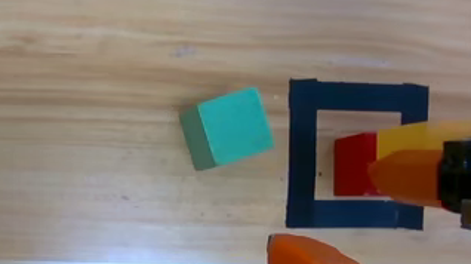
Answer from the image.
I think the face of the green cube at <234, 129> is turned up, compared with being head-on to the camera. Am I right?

yes

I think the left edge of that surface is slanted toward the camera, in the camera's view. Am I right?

yes

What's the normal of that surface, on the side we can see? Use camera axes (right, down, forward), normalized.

x=0.35, y=-0.14, z=-0.93

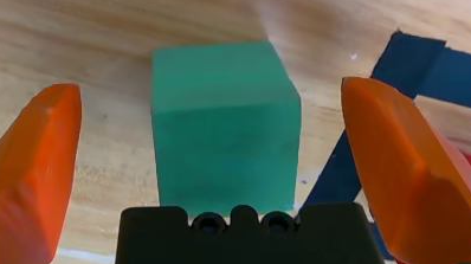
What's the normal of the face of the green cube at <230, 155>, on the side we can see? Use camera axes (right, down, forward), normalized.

x=0.12, y=0.36, z=-0.92

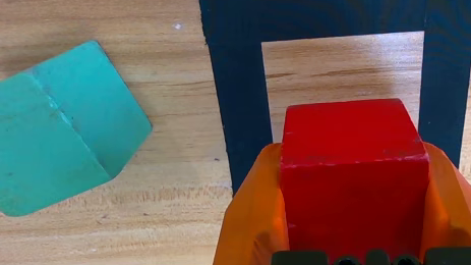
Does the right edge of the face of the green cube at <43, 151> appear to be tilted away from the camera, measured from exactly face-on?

no

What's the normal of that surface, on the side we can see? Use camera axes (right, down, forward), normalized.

x=-0.14, y=0.41, z=-0.90

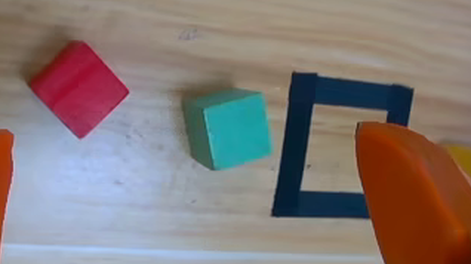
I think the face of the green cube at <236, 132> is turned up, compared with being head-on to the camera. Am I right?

no

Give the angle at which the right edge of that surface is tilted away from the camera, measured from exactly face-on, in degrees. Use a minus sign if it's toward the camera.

23

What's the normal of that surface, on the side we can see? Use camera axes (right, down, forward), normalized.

x=0.39, y=0.13, z=-0.91

